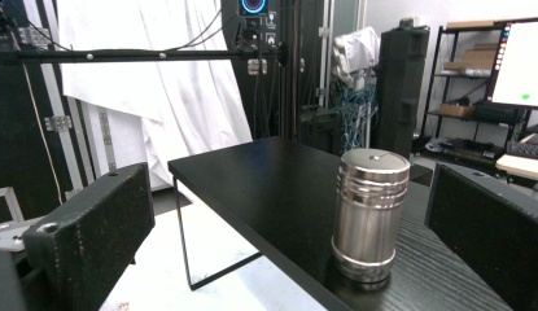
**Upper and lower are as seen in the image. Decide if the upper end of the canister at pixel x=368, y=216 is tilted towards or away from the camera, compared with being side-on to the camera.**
towards

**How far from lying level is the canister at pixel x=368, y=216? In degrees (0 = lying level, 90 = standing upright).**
87 degrees

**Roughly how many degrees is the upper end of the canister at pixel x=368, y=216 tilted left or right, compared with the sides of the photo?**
right by 6 degrees

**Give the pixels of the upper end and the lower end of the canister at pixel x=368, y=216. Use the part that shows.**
x=375, y=148 and x=360, y=288

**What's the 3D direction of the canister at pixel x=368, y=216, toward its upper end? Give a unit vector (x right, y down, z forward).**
x=-0.01, y=-0.95, z=-0.30

